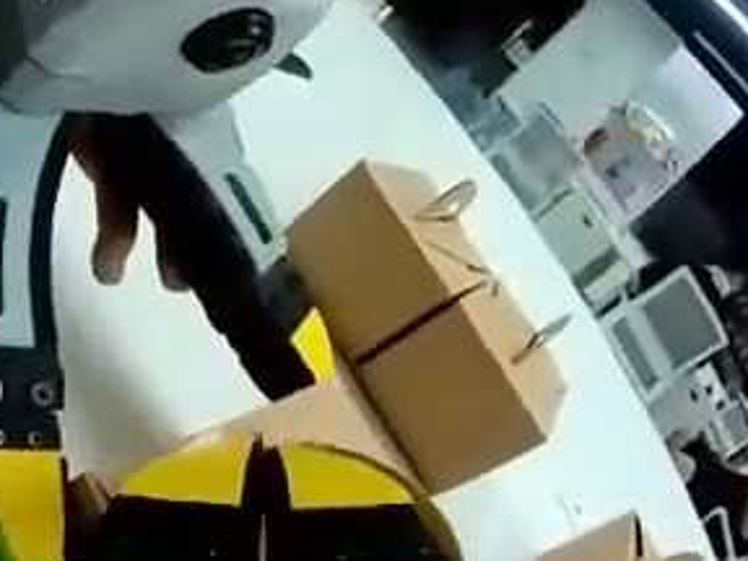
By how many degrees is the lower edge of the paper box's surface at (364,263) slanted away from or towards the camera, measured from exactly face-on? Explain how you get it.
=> Normal (right, down, forward): x=-0.46, y=0.09, z=-0.88
Result: 4° away
